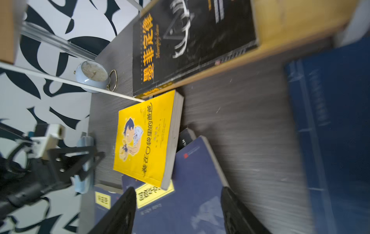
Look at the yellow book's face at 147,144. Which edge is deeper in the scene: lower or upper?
Upper
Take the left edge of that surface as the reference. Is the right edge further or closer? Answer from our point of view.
Closer
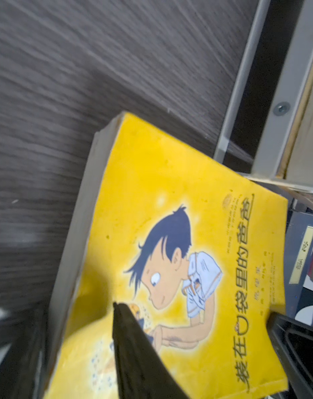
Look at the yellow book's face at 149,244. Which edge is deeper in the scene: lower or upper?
Lower
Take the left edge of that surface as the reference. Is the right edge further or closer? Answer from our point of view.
Further
